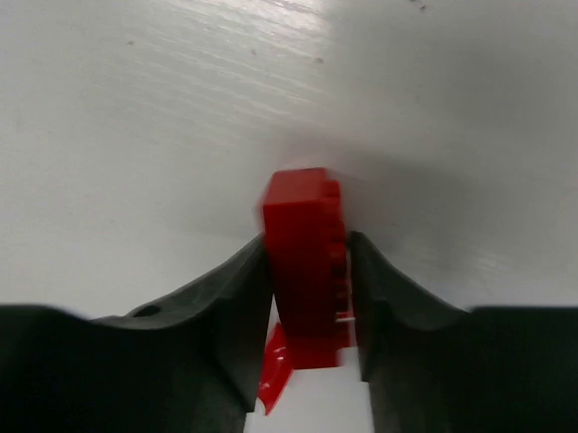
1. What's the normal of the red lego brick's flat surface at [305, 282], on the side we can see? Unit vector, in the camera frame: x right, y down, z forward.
x=-0.13, y=0.48, z=-0.87
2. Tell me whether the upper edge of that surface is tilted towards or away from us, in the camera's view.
towards us
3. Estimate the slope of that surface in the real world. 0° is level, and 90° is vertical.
5 degrees
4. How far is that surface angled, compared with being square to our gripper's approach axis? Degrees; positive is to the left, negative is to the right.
2
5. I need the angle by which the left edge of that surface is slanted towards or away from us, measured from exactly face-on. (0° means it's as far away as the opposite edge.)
away from us by 6 degrees
